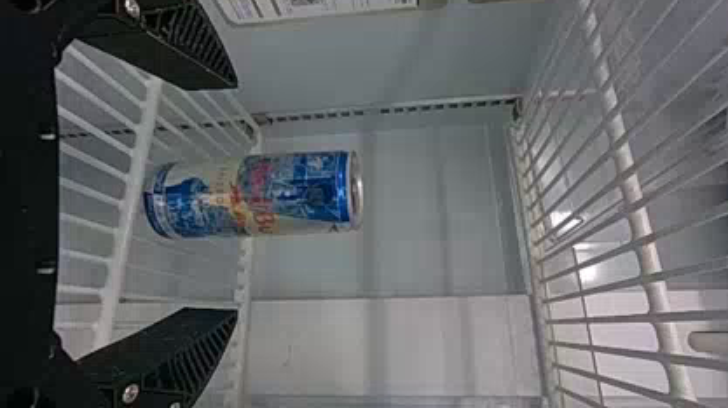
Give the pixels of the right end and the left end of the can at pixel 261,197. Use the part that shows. 362,187 and 144,207
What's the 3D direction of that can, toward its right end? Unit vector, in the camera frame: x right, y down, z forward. (0.99, -0.09, -0.12)
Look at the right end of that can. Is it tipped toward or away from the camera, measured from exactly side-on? Toward the camera
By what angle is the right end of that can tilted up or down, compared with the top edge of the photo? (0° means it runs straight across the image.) Up by 5°
